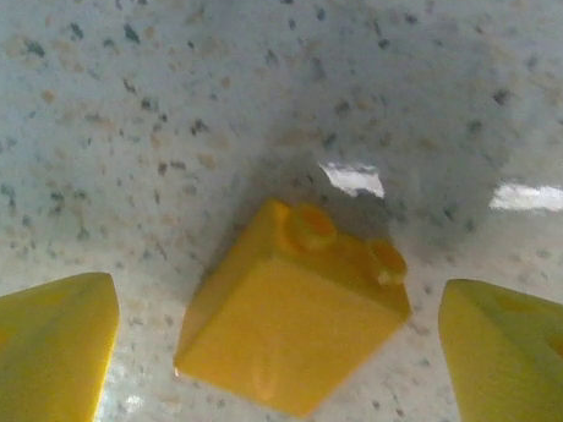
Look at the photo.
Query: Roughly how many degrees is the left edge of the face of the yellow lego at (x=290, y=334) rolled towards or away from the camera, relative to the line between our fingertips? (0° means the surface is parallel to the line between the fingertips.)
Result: 1° away from the camera
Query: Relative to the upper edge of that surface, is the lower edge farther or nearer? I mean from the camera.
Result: farther
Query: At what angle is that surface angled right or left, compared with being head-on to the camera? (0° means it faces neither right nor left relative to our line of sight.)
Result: 0°
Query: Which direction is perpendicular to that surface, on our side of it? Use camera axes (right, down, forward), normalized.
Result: (-0.01, 0.60, -0.80)
